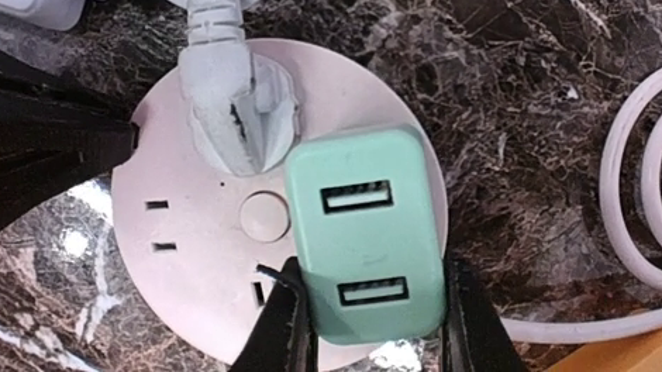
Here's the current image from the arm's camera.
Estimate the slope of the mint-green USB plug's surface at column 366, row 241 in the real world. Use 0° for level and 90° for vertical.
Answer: 5 degrees
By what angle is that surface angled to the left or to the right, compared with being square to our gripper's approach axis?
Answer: 4 degrees left
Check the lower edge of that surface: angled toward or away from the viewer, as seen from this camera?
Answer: away
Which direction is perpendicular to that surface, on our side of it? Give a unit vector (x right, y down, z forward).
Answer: (-0.18, 0.13, -0.98)
